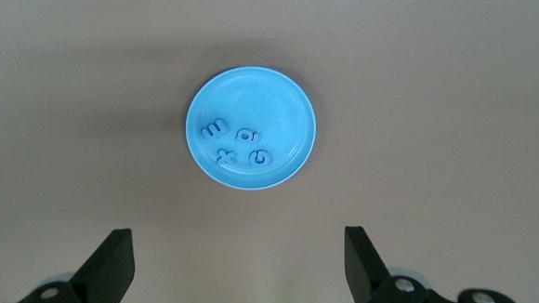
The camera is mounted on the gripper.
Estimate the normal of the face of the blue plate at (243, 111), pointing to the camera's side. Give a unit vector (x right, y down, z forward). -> [0.06, 0.36, -0.93]
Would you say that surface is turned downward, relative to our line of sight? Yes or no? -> Yes.
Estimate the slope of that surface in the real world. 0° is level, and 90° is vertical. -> 2 deg.
